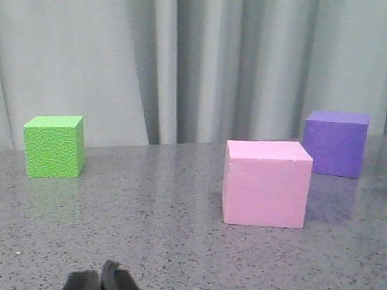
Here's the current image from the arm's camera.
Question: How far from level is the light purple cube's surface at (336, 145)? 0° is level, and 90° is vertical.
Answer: 90 degrees.

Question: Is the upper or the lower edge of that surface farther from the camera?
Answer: Lower.

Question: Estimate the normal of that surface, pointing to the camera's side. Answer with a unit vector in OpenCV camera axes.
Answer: x=-0.36, y=0.22, z=-0.91

